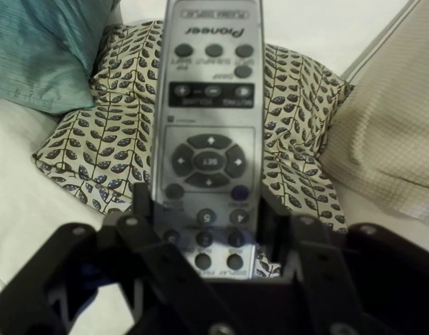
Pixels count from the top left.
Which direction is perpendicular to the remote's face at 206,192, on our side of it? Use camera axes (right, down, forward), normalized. (0.16, 0.04, -0.99)
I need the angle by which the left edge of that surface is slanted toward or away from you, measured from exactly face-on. 8 deg toward me
